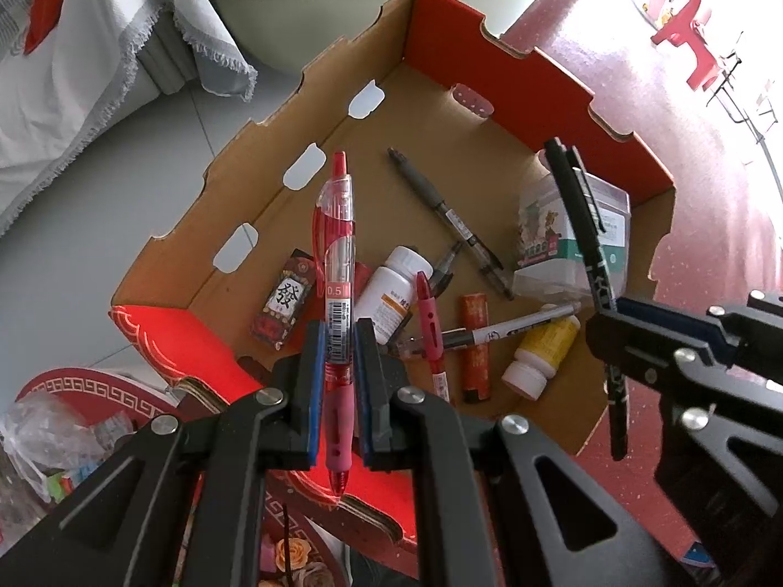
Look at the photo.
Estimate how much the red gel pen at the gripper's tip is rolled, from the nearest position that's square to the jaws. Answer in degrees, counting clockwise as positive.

-2

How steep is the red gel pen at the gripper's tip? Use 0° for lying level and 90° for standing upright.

8°

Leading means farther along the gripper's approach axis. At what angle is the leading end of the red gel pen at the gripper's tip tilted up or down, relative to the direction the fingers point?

70° up

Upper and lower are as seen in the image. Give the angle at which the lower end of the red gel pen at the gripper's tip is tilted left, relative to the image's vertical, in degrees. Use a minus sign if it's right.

-1

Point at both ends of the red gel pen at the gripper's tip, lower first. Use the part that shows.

column 341, row 496 and column 333, row 152

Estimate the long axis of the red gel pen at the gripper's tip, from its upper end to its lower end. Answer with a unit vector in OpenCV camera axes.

(0.03, 1.00, 0.06)

